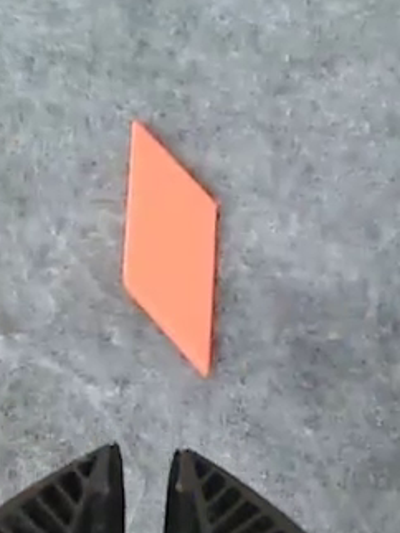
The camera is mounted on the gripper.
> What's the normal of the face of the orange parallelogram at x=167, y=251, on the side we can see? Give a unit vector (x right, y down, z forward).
x=0.04, y=-0.25, z=-0.97
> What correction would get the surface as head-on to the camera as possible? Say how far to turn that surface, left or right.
0 degrees
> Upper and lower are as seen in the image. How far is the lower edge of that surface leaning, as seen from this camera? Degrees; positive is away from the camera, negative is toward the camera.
-16
